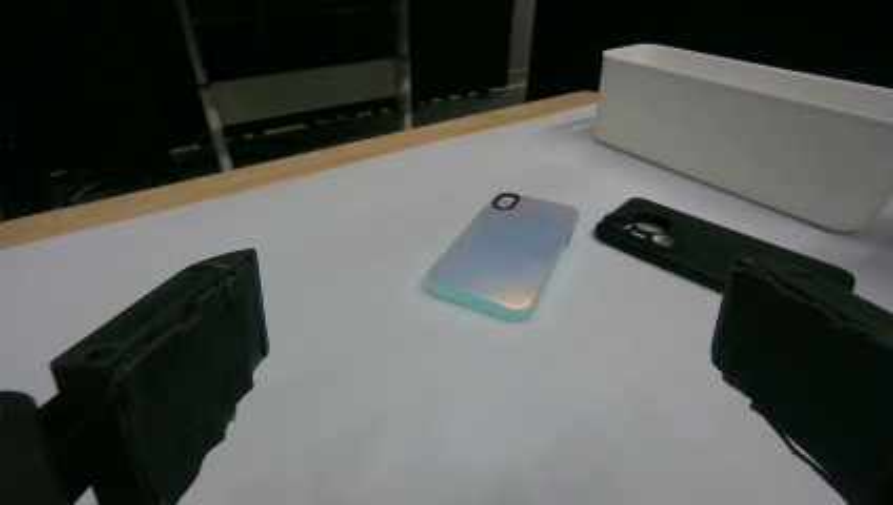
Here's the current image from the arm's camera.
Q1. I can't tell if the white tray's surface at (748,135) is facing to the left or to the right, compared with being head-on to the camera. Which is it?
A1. To the left

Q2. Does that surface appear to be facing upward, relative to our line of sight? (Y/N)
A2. N

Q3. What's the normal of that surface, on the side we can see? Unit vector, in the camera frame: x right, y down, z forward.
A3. (-0.80, 0.38, -0.47)

